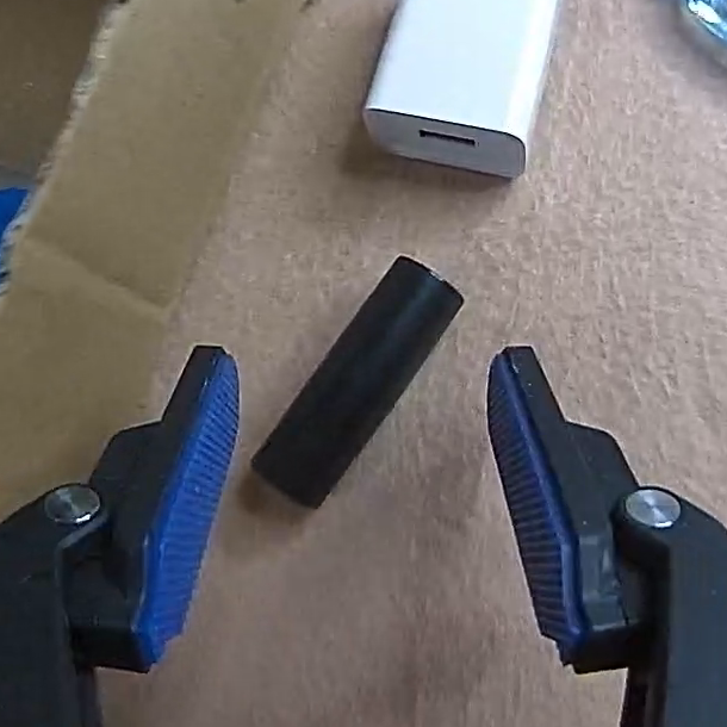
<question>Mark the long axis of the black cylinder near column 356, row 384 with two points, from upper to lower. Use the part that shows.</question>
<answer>column 433, row 271 and column 278, row 495</answer>
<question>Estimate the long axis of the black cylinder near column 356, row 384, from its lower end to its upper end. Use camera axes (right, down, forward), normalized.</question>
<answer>(0.56, -0.83, 0.02)</answer>
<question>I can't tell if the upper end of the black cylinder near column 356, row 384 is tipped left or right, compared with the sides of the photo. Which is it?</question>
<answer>Right</answer>
